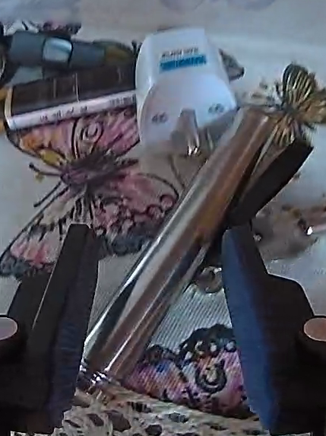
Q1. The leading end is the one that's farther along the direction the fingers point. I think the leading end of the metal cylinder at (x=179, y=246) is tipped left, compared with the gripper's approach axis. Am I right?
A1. No

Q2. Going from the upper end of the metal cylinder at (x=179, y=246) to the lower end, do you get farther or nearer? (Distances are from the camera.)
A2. Nearer

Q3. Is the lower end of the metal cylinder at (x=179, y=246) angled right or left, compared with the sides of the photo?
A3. Left

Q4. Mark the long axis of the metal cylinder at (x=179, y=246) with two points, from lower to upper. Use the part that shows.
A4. (x=91, y=377) and (x=261, y=111)

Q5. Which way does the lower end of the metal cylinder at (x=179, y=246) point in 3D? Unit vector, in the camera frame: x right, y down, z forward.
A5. x=-0.52, y=0.78, z=-0.34

